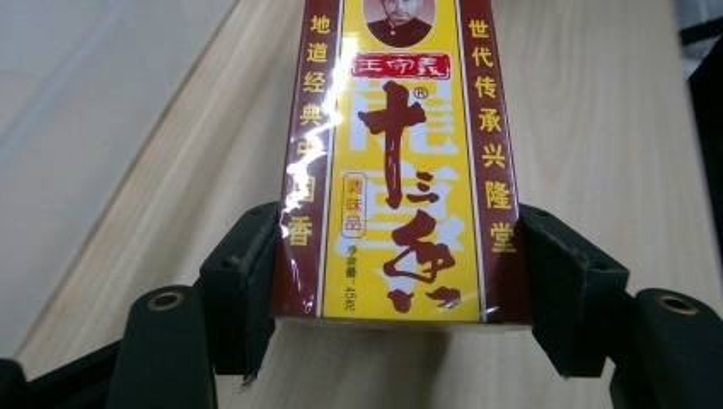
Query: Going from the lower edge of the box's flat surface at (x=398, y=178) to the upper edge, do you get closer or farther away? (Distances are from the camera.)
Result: farther away
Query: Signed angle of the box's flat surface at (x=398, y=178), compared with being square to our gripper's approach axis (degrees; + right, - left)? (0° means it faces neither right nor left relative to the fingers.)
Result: -1
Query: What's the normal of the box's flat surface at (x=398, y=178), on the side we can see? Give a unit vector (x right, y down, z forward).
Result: x=-0.01, y=-0.36, z=-0.93
